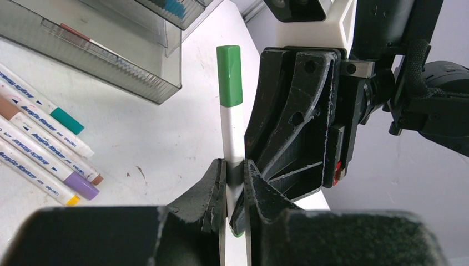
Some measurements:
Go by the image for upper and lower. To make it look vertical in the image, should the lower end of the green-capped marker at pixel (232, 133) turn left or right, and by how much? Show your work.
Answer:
Ends: lower (236, 219); upper (228, 45)
Result: Turn it left by 3 deg.
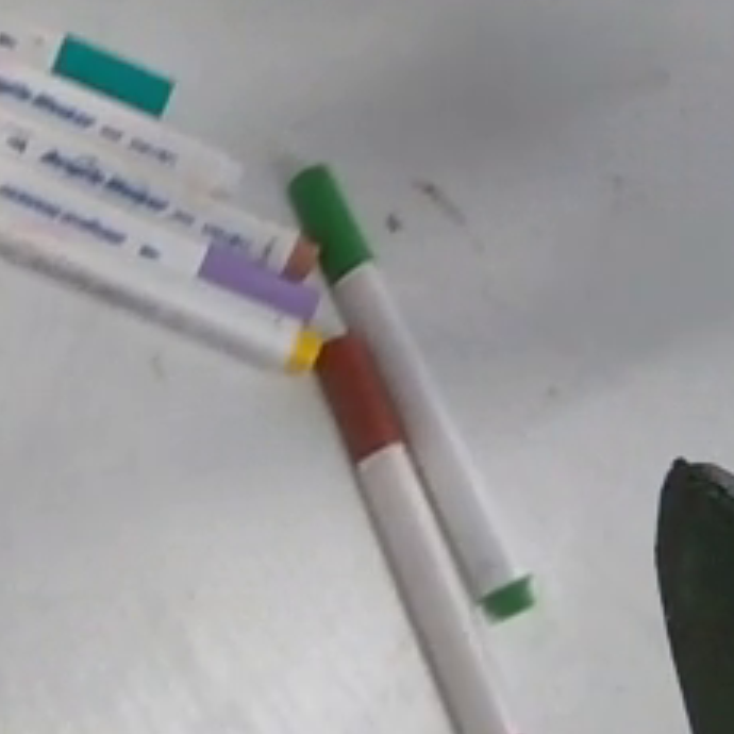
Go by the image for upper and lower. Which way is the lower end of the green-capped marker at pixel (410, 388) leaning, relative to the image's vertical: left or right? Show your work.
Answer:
Ends: lower (516, 615); upper (306, 168)
Result: Right.
